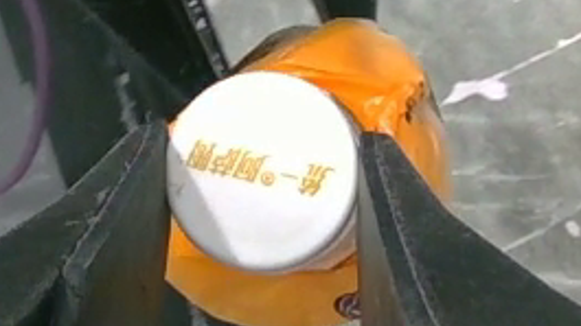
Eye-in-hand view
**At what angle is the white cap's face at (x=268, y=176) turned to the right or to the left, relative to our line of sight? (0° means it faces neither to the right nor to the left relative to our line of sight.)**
left by 11 deg

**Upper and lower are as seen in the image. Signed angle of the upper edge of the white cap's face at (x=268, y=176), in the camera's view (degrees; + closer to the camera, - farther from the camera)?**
-7

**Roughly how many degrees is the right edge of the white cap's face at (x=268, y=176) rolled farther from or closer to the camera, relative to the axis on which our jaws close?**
closer by 9 deg

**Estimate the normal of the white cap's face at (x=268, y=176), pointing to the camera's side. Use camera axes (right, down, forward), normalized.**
[-0.17, -0.13, -0.98]

